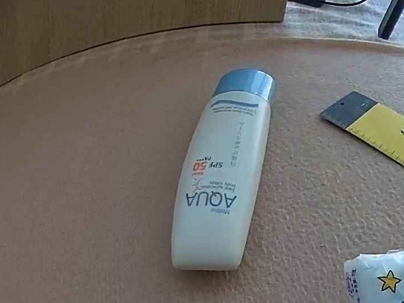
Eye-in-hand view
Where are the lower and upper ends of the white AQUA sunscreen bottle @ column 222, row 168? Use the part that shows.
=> column 205, row 272 and column 251, row 68
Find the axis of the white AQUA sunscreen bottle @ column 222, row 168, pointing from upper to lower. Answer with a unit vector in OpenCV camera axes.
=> x=-0.20, y=0.76, z=-0.62
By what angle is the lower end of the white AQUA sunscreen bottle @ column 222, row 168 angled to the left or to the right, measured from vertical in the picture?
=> 13 degrees to the left.
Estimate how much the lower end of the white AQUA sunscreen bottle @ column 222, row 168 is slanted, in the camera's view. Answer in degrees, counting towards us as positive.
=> 40
